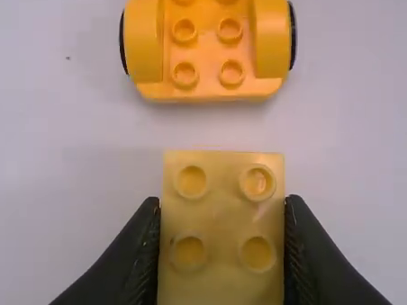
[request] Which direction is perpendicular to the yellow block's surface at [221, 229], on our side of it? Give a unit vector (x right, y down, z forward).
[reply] (-0.05, -0.10, -0.99)
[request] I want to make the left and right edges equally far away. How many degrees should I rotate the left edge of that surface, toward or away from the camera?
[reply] 0°.
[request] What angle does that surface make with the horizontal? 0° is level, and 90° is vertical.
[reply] 1°.
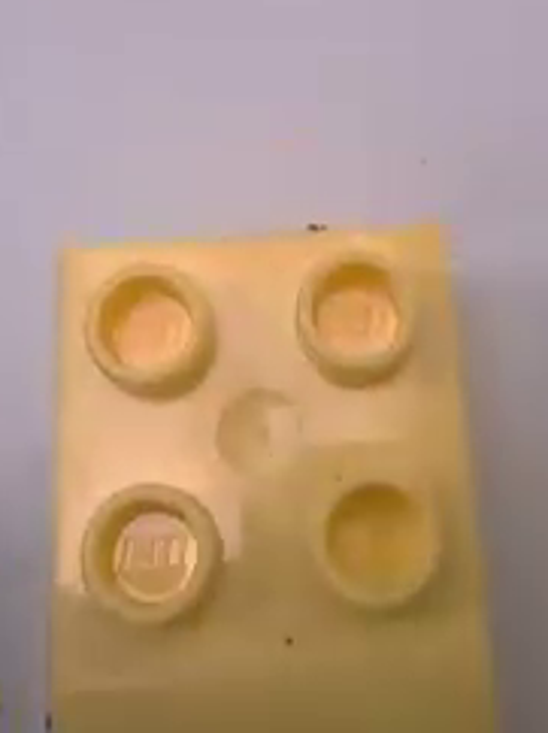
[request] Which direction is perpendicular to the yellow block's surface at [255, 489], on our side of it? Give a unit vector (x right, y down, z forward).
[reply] (-0.03, -0.18, -0.98)
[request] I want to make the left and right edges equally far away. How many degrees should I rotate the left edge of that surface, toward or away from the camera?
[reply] Turn it toward the camera by 2°.
